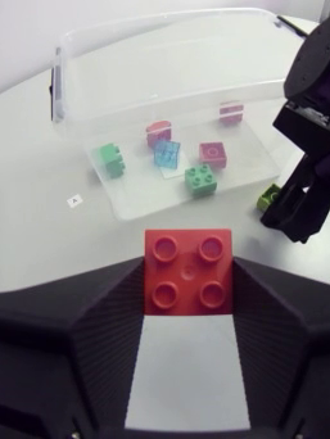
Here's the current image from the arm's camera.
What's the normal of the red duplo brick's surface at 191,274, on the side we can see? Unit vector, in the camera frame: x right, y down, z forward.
(-0.05, -0.15, -0.99)
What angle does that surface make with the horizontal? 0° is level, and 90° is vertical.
22 deg.
